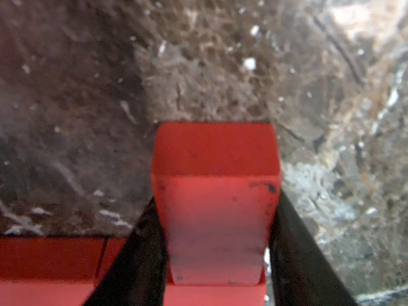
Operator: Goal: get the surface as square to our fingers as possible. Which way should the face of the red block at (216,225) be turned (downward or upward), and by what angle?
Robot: turn it up by 7 degrees
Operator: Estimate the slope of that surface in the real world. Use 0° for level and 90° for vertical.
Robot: 1 degree
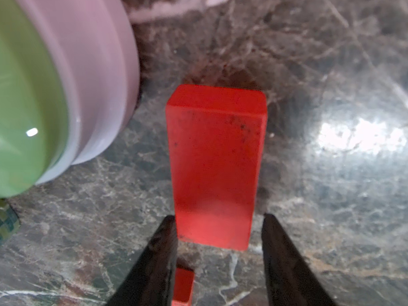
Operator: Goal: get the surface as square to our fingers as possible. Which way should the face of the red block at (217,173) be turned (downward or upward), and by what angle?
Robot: 0 degrees
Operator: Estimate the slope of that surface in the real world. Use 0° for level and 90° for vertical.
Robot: 2 degrees
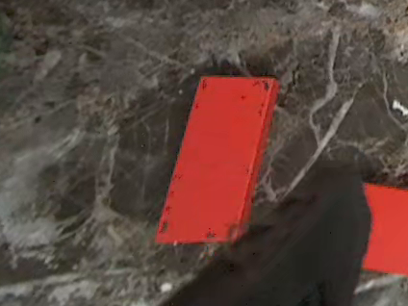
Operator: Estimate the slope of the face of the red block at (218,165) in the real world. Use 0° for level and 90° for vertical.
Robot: 2 degrees
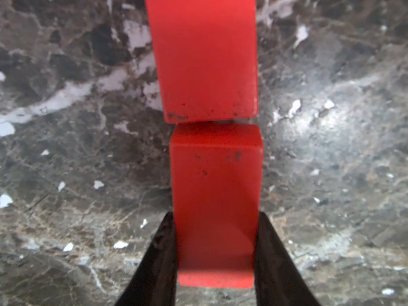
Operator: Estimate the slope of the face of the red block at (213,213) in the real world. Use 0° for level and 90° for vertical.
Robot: 3 degrees
